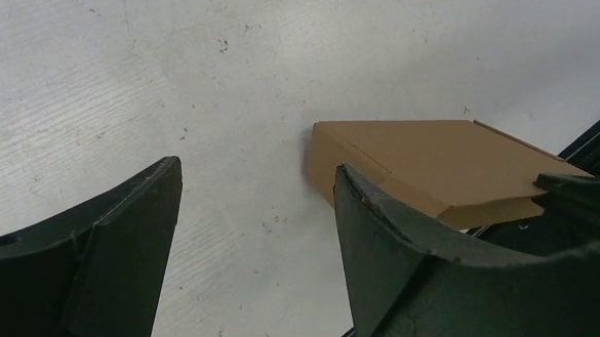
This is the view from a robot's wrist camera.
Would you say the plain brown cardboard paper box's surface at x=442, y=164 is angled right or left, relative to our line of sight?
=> right
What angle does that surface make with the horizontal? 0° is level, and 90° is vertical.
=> 64 degrees
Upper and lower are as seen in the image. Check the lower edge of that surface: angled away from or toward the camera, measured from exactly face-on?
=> toward the camera
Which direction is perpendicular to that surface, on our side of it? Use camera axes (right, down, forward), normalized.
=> x=0.15, y=-0.90, z=-0.42
